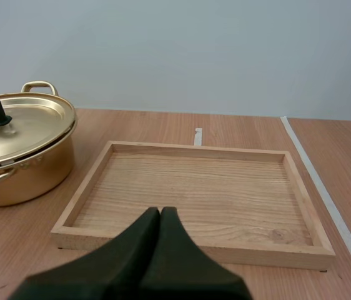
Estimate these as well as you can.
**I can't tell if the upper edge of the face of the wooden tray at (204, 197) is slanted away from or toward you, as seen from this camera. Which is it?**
away from me

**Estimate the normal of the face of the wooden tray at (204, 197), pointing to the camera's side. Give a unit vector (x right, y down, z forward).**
(-0.02, -0.81, -0.58)

